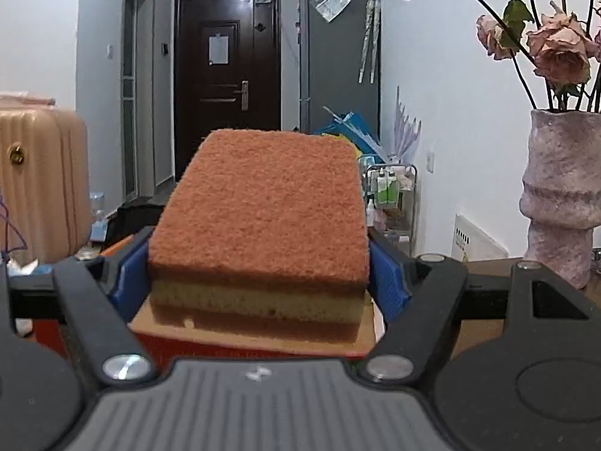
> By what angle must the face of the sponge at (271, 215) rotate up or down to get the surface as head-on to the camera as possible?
turn it down by 48 degrees
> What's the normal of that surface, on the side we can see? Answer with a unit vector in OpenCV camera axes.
(0.04, -0.73, -0.68)
